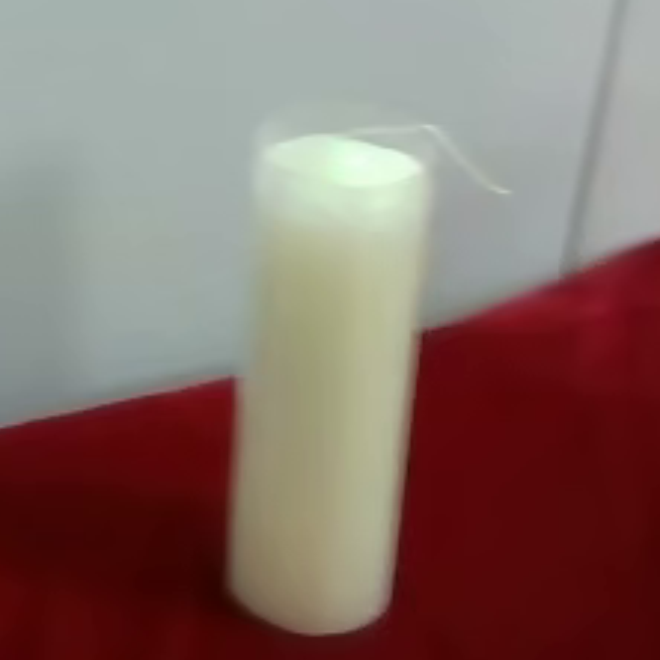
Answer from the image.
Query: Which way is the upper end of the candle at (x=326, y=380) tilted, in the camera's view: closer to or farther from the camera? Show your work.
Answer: Ends: upper (x=352, y=136); lower (x=299, y=631)
Axis, lower to upper (right, down, forward): [0.10, -0.84, -0.54]
Result: Closer to the camera
